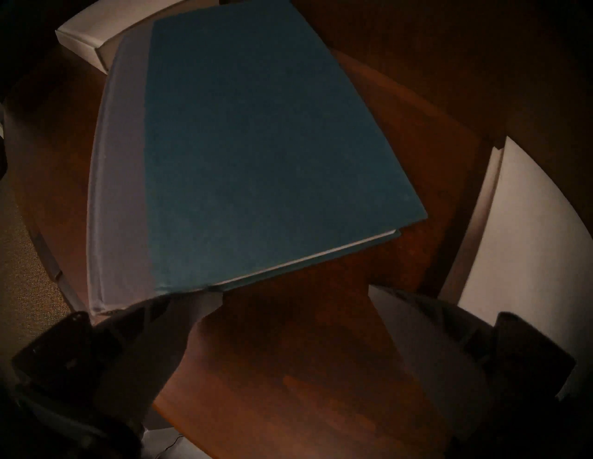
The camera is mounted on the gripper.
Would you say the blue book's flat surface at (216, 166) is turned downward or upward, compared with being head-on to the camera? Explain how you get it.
Normal (right, down, forward): [0.05, -0.29, -0.95]
Result: up
